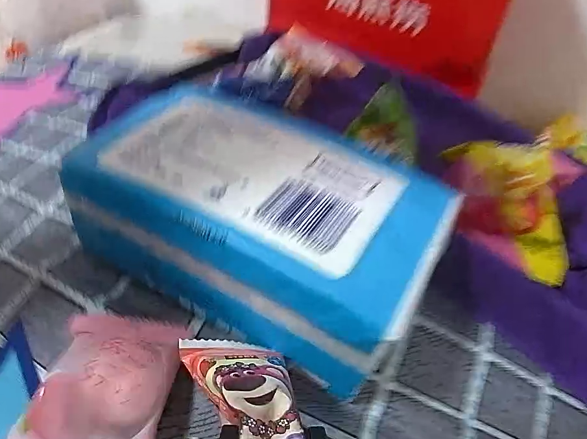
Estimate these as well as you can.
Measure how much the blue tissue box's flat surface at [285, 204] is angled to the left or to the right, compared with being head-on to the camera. Right by 7°.
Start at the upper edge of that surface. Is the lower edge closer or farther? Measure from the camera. Closer.
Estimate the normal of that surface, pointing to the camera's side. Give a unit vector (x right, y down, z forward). (0.10, -0.70, -0.70)
